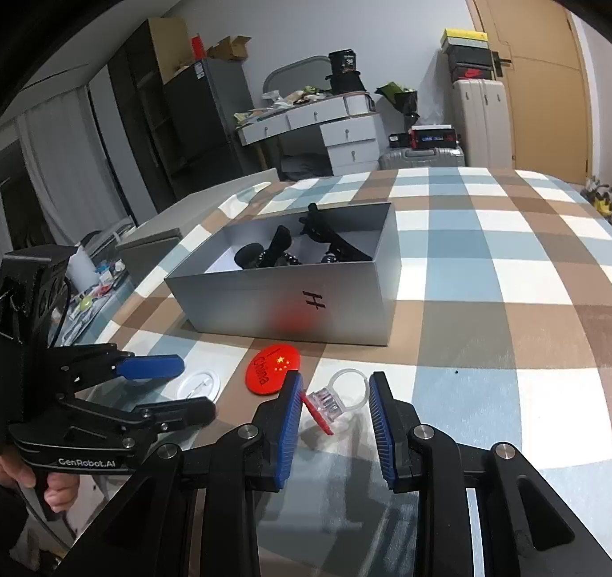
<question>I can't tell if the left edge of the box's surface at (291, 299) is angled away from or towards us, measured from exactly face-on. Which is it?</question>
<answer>away</answer>
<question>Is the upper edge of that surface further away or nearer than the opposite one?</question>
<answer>nearer</answer>
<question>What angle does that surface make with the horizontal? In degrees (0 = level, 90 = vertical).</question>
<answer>89 degrees</answer>
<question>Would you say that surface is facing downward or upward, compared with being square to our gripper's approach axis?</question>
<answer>down</answer>
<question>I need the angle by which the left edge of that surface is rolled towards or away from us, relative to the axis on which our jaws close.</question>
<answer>16 degrees away</answer>
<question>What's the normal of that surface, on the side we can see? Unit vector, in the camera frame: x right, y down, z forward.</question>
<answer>[-0.35, 0.60, -0.72]</answer>
